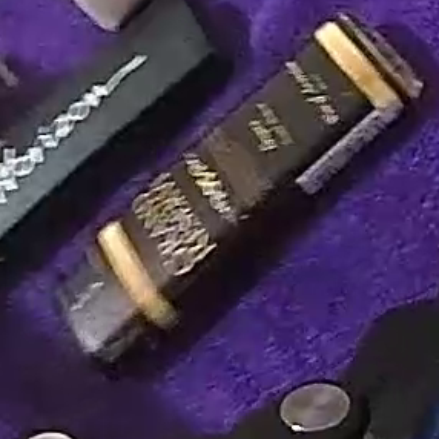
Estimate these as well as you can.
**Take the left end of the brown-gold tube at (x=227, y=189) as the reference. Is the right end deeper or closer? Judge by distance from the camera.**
Closer.

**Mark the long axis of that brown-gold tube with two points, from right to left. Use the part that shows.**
(x=393, y=46) and (x=69, y=336)

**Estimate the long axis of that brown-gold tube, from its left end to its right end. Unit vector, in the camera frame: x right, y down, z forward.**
[0.74, -0.64, -0.19]

